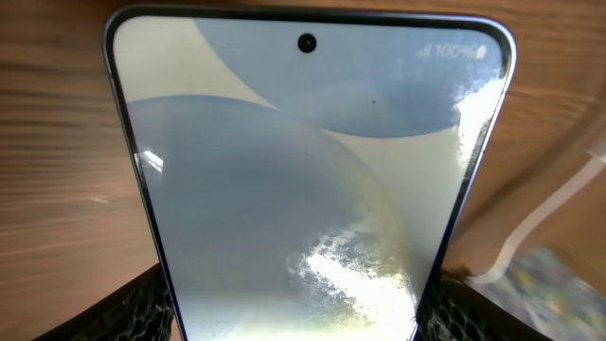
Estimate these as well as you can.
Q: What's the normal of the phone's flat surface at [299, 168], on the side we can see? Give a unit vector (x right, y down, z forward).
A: [-0.03, 0.50, -0.87]
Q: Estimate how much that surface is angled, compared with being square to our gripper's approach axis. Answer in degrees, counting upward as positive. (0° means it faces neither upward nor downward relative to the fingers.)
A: -4
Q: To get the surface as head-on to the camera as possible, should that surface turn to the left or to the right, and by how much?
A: Turn it 3 degrees right.
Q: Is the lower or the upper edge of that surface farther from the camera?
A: Lower.
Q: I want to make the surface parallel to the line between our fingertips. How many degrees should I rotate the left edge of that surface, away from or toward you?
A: Turn it 2 degrees toward me.
